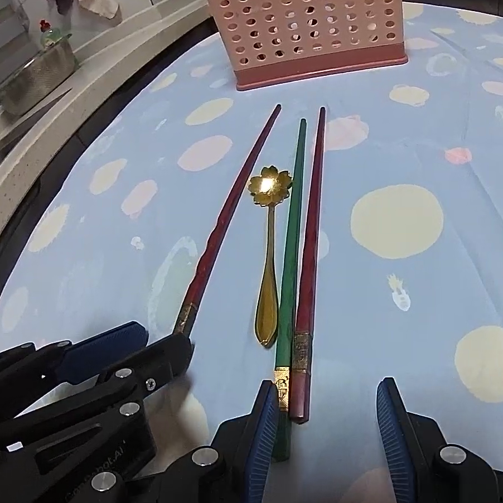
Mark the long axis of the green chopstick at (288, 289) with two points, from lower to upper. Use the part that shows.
(280, 461) and (303, 118)
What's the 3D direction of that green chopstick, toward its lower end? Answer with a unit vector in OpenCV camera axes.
[-0.12, 0.78, -0.61]
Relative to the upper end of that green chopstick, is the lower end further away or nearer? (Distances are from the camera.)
nearer
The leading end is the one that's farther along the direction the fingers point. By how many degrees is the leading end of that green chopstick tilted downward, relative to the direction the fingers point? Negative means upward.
-45
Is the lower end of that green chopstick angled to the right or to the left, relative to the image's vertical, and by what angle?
left by 4 degrees
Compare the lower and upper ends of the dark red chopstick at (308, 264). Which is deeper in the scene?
upper
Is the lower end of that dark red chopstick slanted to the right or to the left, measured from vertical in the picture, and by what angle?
left by 5 degrees
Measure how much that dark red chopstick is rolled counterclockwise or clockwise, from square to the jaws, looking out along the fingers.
CW by 3 degrees
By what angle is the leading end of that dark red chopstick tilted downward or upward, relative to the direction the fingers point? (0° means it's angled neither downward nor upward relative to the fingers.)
up by 46 degrees
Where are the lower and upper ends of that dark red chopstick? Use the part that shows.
(297, 422) and (323, 107)
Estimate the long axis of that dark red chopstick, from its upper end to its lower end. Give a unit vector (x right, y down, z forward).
[-0.15, 0.79, -0.59]
